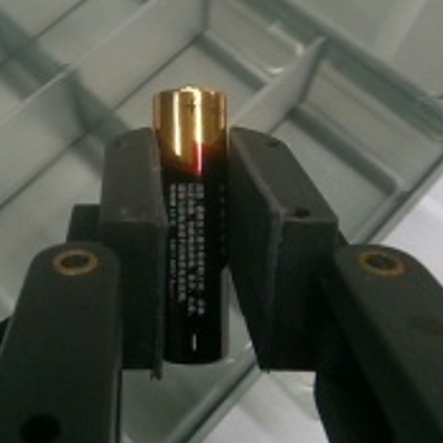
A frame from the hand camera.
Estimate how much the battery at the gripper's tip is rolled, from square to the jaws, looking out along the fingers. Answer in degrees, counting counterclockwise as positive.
2
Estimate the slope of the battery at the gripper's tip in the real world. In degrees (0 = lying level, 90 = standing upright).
14 degrees
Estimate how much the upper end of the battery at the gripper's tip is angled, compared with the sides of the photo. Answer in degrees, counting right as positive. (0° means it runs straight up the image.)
-2
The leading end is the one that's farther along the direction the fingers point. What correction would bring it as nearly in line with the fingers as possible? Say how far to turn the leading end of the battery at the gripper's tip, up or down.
turn it down by 63 degrees
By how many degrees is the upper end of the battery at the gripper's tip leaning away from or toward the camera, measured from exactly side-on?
away by 2 degrees
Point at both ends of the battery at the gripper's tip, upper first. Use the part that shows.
(x=190, y=87) and (x=200, y=362)
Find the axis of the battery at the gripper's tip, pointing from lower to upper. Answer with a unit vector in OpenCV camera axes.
(-0.04, -1.00, 0.03)
